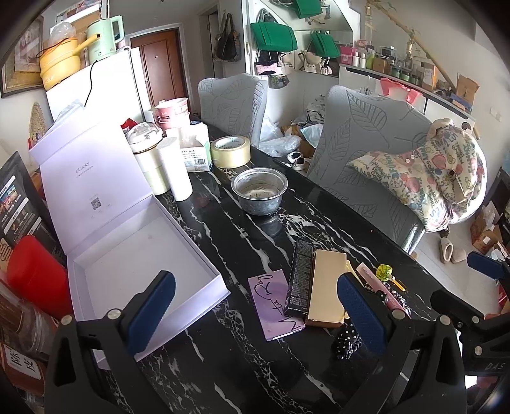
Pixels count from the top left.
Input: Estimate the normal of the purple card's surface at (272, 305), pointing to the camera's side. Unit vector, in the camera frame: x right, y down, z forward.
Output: (-0.06, -0.73, -0.69)
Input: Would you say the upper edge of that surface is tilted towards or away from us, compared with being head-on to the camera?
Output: away
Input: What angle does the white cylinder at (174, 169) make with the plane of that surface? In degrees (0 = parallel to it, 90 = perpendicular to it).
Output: 89°
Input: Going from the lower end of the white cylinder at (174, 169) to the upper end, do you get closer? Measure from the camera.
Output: yep
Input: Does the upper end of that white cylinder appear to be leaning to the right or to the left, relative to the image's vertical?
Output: left
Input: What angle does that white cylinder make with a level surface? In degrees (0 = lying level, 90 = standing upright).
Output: 89°
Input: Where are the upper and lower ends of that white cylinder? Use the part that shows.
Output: (165, 138) and (185, 199)
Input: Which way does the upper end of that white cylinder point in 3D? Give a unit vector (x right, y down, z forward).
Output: (-0.04, -0.73, -0.68)
